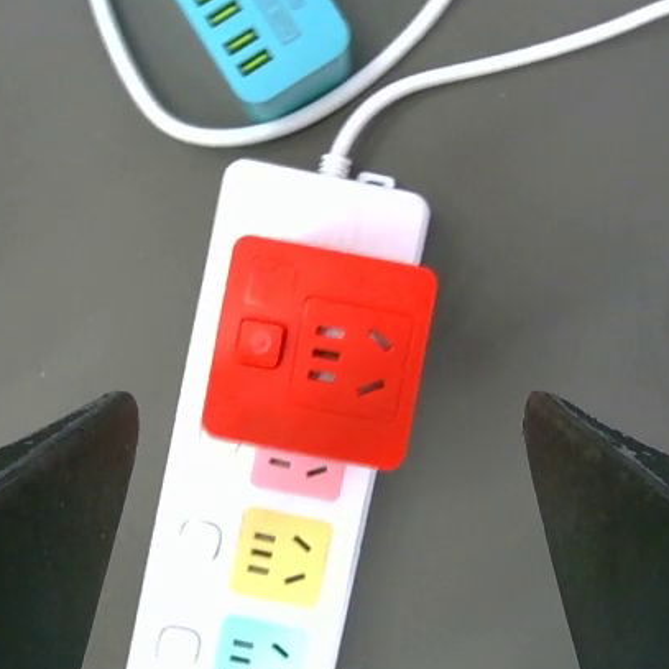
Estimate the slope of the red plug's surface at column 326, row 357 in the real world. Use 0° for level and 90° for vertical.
1 degree

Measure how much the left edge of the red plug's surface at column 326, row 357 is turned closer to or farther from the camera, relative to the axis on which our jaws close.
Farther by 2 degrees

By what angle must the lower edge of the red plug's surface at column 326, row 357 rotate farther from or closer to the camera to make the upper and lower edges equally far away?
Turn it closer to the camera by 4 degrees

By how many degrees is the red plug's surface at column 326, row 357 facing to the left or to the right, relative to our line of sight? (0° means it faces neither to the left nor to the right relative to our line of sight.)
Left by 3 degrees

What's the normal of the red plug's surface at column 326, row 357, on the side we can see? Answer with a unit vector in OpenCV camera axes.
[-0.03, 0.04, -1.00]

